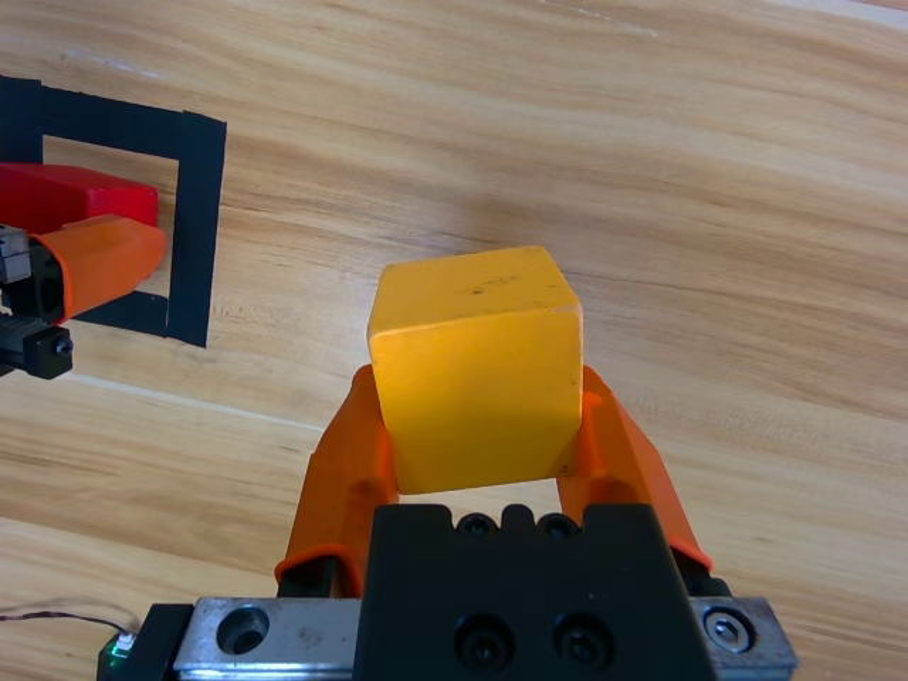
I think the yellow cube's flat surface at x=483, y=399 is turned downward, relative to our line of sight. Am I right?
yep
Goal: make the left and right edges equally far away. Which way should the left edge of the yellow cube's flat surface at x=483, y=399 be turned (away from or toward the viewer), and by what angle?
turn it away from the viewer by 5 deg
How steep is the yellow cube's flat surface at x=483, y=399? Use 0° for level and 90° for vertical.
13 deg
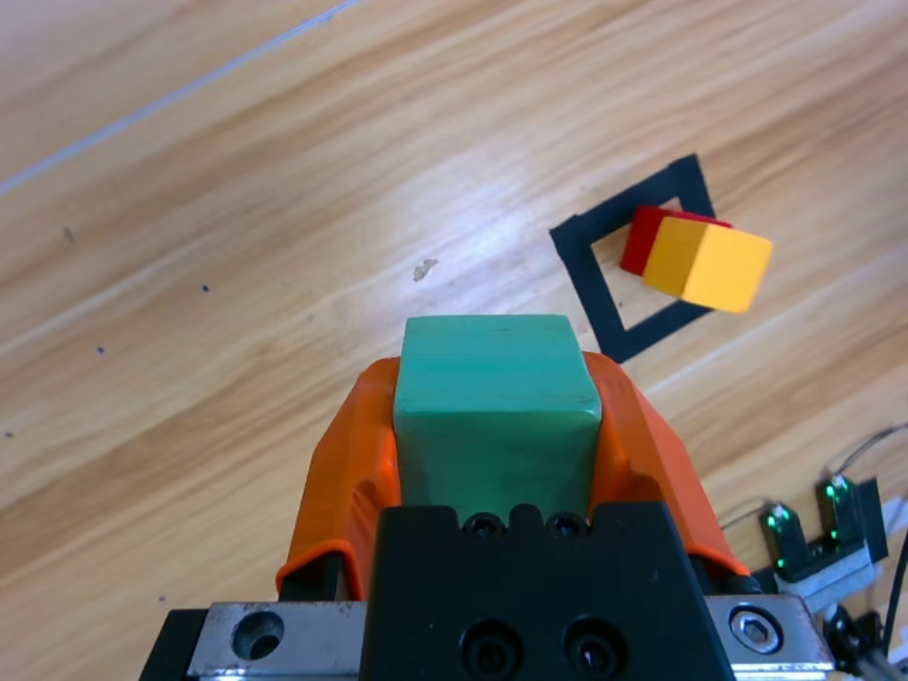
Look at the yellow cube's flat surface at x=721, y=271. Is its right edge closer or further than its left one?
further
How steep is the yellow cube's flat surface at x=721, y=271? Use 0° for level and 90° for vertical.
9 deg
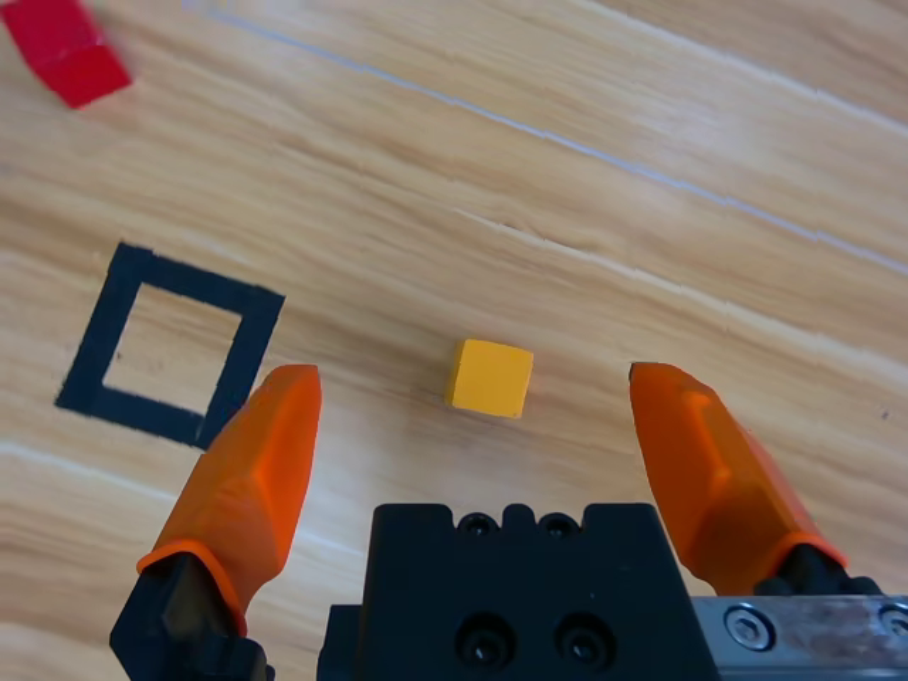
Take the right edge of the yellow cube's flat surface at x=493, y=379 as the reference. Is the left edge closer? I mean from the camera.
yep
